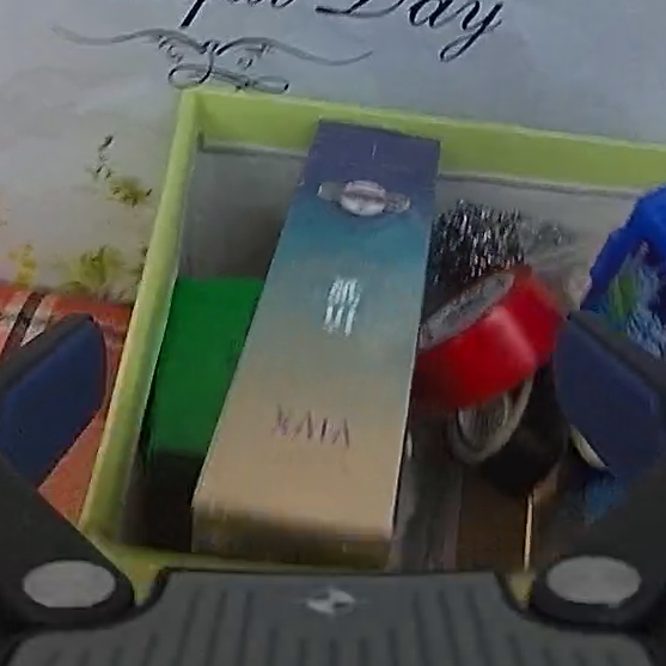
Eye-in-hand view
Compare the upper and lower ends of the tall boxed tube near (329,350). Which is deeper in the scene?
Upper
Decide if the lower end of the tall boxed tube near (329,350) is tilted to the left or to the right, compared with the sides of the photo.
Left
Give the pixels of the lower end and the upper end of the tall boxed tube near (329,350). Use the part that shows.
(281,572) and (376,125)
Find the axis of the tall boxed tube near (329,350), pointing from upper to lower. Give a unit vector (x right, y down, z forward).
[-0.15, 0.71, -0.69]
